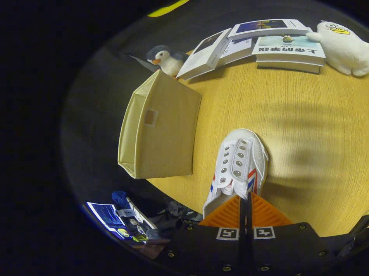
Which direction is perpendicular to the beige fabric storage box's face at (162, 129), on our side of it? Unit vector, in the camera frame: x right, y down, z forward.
[0.70, -0.02, -0.72]
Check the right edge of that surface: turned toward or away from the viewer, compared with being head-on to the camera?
Away from the viewer
